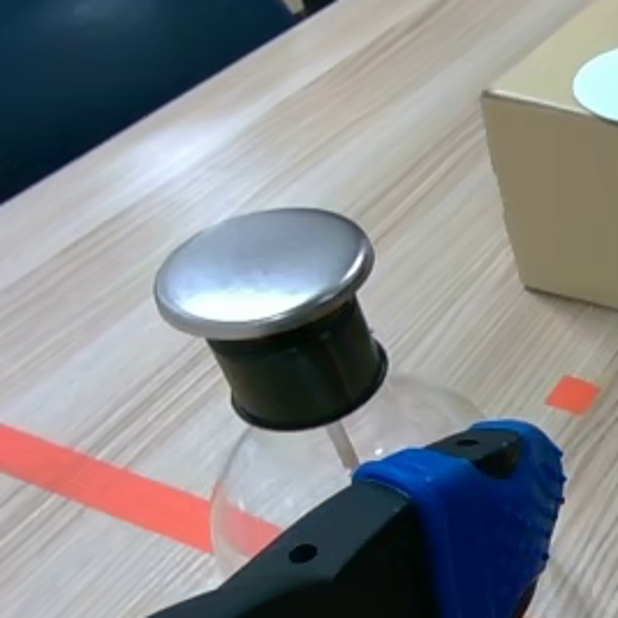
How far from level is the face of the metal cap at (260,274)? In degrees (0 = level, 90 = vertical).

3 deg

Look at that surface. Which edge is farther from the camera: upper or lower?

The upper edge

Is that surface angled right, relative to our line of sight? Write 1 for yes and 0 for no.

0

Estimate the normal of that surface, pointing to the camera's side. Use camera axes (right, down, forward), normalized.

(-0.27, -0.76, -0.59)

